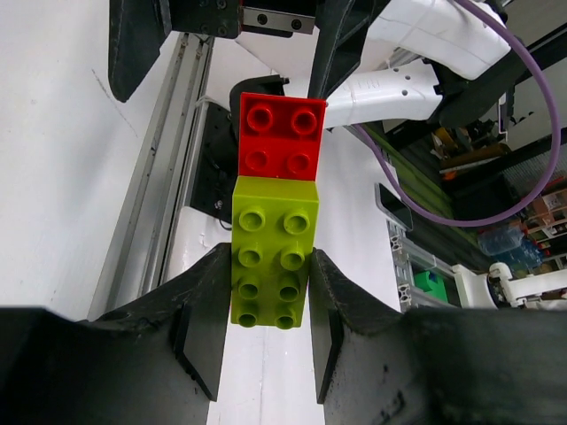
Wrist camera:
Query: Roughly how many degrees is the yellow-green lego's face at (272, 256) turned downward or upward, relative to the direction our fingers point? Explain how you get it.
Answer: Normal (right, down, forward): (-0.02, 0.35, -0.93)
Fingers: (0.01, -0.77, 0.64)
Result: 29 degrees up
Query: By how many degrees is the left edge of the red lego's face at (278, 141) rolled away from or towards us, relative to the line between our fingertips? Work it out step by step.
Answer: Normal (right, down, forward): (-0.04, 0.37, -0.93)
Line between the fingertips: (1.00, 0.01, -0.01)
Result: 2 degrees away
